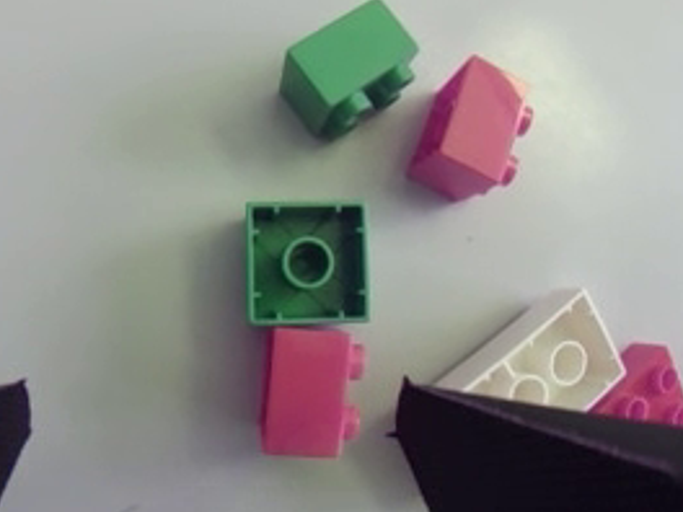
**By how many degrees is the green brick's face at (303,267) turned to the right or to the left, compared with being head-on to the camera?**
3° right

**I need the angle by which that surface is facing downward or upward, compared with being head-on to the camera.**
10° up

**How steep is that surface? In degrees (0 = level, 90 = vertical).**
8°

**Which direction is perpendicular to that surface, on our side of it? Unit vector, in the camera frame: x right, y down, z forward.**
[0.11, -0.20, -0.97]

